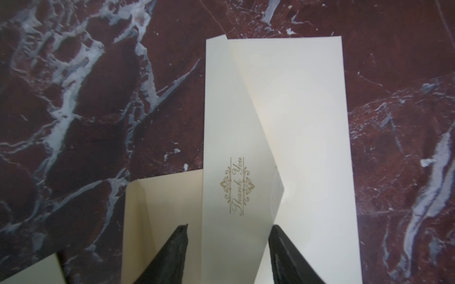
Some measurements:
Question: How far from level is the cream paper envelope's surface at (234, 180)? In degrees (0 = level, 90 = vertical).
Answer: 0 deg

